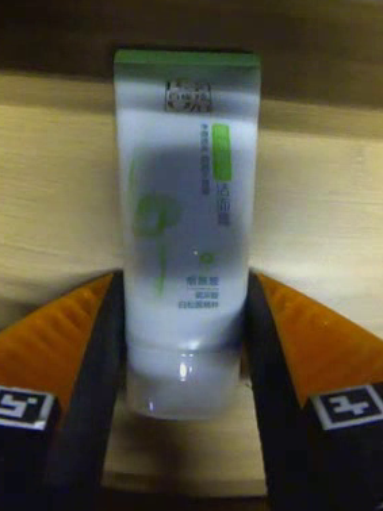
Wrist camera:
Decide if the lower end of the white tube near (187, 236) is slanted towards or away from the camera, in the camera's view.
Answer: away
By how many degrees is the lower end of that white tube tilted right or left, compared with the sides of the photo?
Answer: left by 1 degree
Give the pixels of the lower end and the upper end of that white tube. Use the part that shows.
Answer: (185, 418) and (189, 50)
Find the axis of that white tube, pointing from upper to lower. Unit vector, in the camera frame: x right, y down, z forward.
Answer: (-0.01, 0.98, 0.20)
